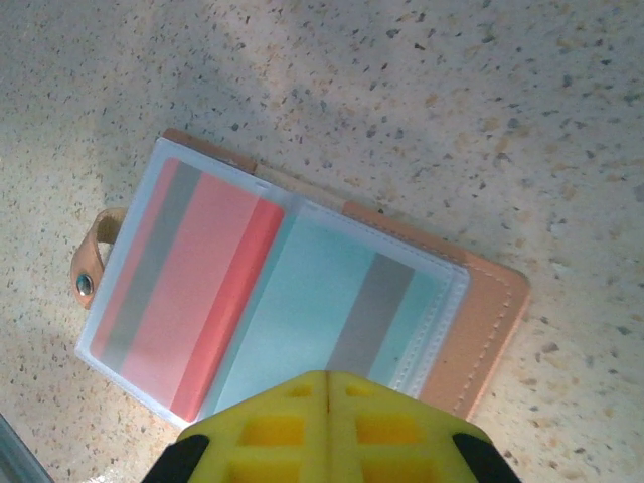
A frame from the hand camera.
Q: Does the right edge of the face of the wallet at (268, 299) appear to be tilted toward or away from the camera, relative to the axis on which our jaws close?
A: Toward
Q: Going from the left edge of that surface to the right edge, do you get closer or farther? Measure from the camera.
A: Closer
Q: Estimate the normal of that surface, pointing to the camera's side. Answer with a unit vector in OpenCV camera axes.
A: (-0.48, -0.14, -0.87)
